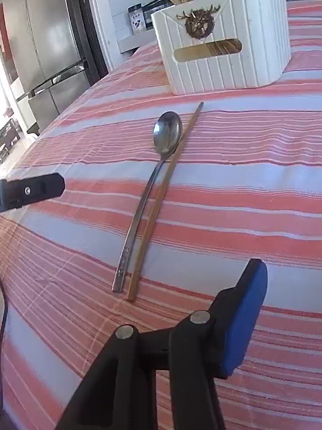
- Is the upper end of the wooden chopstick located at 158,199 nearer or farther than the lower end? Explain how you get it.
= Ends: upper 202,102; lower 130,301
Axis, lower to upper (right, down, forward): x=0.28, y=-0.78, z=0.57
Result: Farther.
